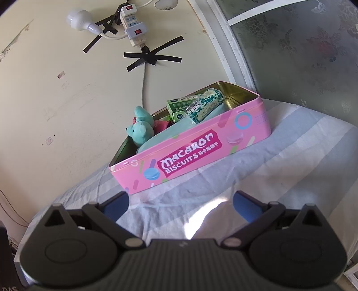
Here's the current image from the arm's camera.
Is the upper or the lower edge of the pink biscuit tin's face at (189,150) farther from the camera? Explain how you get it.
Normal (right, down, forward): [-0.01, 0.44, -0.90]
Result: Lower
